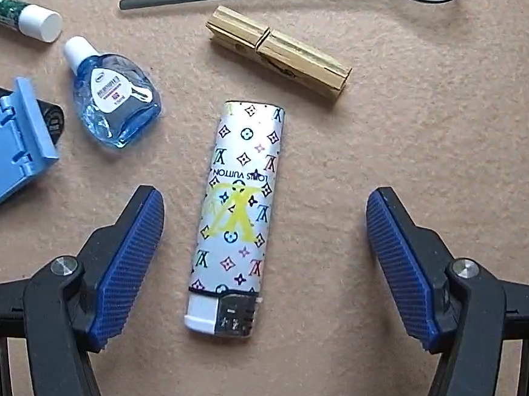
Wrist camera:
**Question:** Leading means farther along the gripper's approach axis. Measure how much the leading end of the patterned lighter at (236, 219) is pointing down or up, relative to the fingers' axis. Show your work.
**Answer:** Ends: upper (254, 101); lower (219, 336)
Axis, lower to upper (right, down, forward): (0.13, -0.98, 0.15)
Fingers: (0.00, -0.51, 0.86)
Result: 51 degrees up

